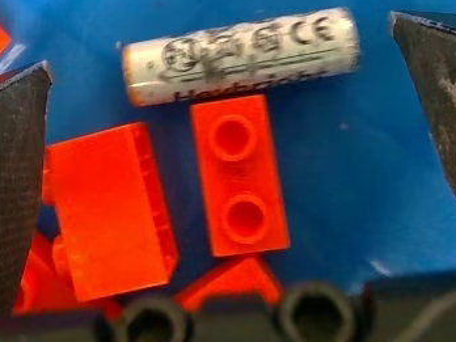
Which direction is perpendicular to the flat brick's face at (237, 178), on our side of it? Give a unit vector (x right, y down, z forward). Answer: x=0.07, y=0.13, z=-0.99
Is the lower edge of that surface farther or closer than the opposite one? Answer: farther
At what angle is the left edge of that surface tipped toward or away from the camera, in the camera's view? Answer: 5° toward
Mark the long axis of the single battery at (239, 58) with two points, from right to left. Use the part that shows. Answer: (358, 37) and (124, 77)
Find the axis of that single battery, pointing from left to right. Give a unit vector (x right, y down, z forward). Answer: x=0.99, y=-0.16, z=-0.01
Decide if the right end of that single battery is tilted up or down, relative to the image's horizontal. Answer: up
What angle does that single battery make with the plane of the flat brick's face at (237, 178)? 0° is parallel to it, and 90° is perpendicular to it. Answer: 3°
